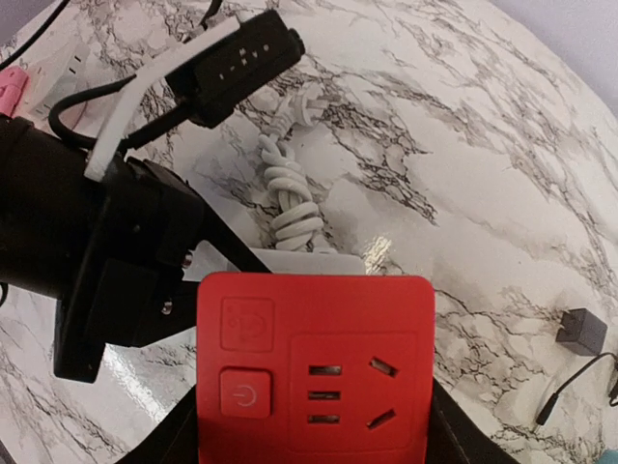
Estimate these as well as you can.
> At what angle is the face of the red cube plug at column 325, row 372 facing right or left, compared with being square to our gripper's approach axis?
0 degrees
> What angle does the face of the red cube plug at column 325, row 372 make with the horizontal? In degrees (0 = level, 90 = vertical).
6 degrees
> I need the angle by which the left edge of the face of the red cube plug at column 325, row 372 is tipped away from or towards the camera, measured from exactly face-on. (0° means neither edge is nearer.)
towards by 5 degrees
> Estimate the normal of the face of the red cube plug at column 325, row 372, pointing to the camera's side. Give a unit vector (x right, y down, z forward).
(0.03, -0.17, -0.98)
